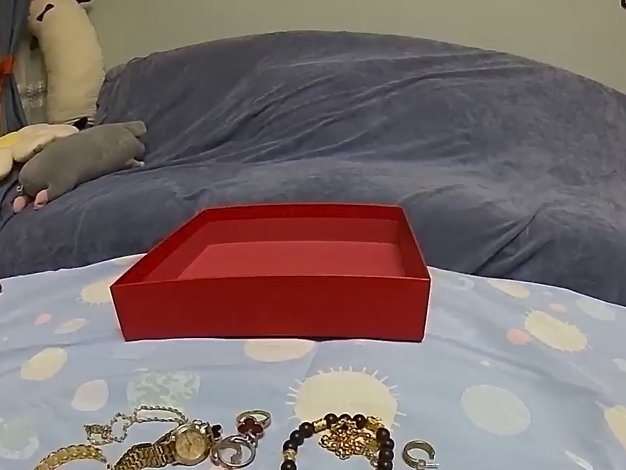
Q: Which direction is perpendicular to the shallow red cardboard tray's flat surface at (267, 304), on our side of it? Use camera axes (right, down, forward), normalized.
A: (-0.10, 0.27, -0.96)
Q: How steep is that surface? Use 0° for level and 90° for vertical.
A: 89 degrees
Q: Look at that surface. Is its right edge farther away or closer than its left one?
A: closer
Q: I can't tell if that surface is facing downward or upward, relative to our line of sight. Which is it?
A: down
